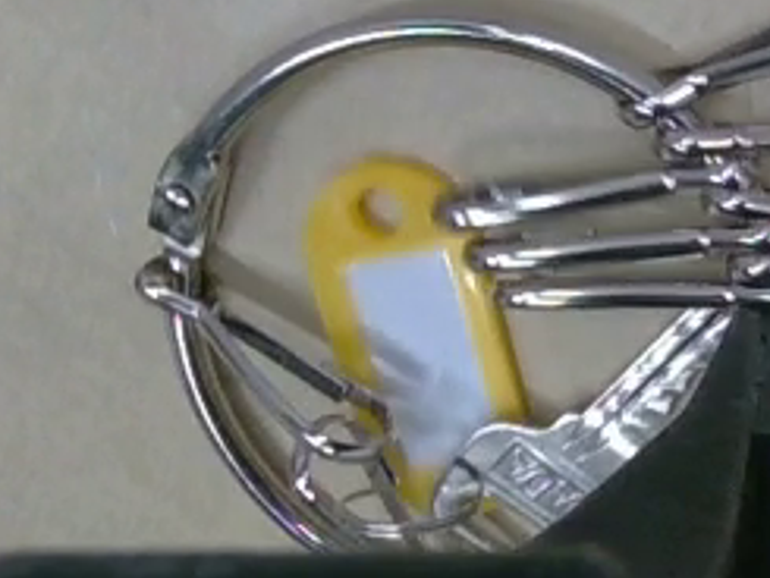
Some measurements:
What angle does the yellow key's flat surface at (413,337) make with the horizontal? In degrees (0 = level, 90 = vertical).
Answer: 2°.
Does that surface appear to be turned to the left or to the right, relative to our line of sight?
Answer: Left.
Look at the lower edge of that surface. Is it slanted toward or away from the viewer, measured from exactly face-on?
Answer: Away.
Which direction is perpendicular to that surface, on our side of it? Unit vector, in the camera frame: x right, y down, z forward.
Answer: [-0.44, 0.35, -0.83]
